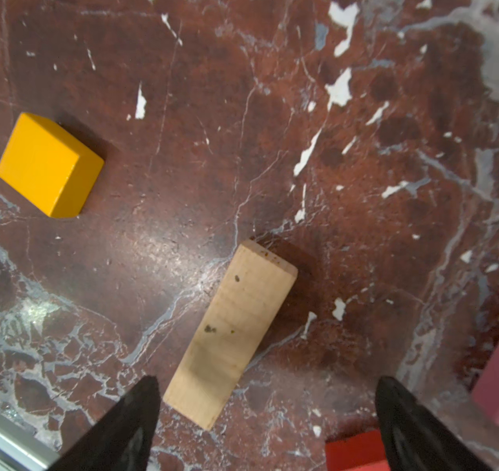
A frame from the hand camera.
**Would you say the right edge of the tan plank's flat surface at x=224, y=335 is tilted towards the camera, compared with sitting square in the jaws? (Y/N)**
Y

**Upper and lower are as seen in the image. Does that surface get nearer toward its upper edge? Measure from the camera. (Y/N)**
Y

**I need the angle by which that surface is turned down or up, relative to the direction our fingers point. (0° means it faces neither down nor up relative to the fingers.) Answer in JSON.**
{"direction": "up", "degrees": 19}

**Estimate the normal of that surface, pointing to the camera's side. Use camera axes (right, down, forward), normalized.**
x=-0.23, y=0.12, z=-0.97

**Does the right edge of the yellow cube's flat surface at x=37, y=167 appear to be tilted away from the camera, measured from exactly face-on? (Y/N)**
N

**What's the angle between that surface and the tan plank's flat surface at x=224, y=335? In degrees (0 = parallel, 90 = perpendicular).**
2 degrees

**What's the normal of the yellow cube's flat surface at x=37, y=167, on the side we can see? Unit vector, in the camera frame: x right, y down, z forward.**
x=-0.19, y=0.11, z=-0.97

